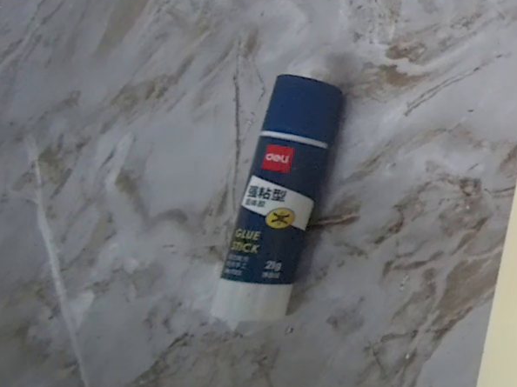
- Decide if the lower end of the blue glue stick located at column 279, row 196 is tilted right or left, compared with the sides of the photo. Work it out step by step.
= Ends: lower column 242, row 322; upper column 313, row 79
Result: left
